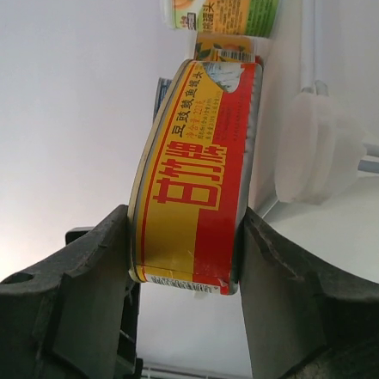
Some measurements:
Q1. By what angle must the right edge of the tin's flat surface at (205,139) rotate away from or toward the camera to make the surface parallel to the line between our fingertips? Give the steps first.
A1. Normal (right, down, forward): [-0.02, -0.49, -0.87]
Line between the fingertips: [1.00, 0.00, 0.01]
Result: turn it away from the camera by 2°

